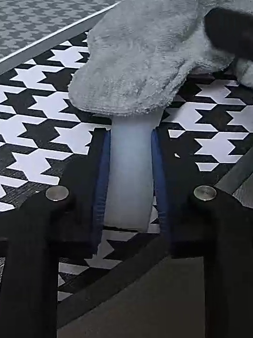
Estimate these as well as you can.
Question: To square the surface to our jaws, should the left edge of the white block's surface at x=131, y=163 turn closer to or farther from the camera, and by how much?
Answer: Turn it closer to the camera by 1 deg

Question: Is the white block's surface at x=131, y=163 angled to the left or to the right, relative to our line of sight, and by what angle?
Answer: 0 deg

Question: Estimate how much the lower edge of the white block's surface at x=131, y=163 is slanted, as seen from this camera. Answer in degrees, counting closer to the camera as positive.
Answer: 17

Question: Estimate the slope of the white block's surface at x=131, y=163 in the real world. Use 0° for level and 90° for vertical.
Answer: 6 deg

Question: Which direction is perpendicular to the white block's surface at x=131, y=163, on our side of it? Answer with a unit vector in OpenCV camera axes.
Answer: x=-0.02, y=-0.27, z=-0.96

